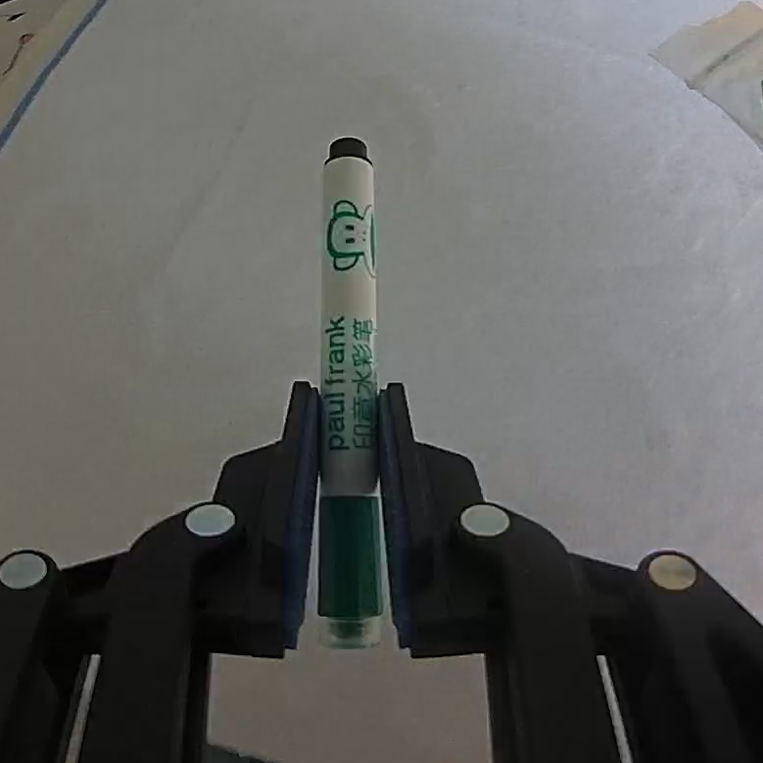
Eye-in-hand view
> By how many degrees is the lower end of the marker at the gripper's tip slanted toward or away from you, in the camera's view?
Toward by 17 degrees.
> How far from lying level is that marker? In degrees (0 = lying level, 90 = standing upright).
2 degrees.
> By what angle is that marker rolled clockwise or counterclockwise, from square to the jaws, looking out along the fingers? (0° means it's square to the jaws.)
0 degrees.
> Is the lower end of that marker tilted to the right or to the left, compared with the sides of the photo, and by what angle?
0 degrees.
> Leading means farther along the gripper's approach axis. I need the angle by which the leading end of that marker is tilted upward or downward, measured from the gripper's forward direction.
Up by 49 degrees.
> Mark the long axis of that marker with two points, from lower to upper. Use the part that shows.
(350, 647) and (348, 138)
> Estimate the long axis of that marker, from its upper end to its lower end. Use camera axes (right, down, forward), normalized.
(0.02, 0.96, -0.27)
